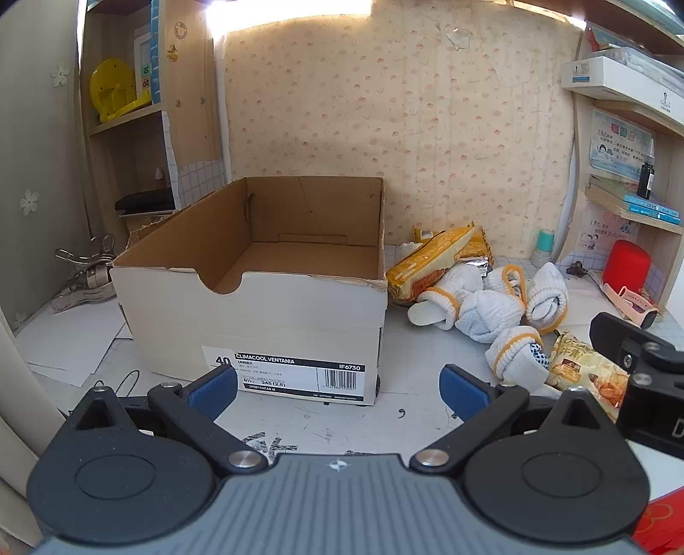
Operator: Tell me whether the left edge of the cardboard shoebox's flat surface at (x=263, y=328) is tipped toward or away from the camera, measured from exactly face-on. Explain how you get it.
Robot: Normal (right, down, forward): (-0.11, 0.48, -0.87)
Result: away from the camera
